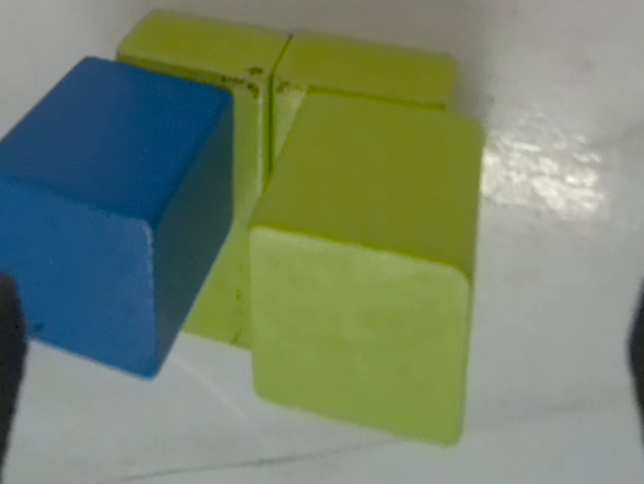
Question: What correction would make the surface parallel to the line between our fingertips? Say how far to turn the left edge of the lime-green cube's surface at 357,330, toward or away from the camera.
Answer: Turn it 14° toward the camera.

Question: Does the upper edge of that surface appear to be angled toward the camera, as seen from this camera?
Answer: Yes.

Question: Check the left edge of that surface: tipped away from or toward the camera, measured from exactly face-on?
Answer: Away from the camera.

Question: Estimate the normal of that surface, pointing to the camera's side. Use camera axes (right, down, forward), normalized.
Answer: [-0.23, 0.64, -0.73]

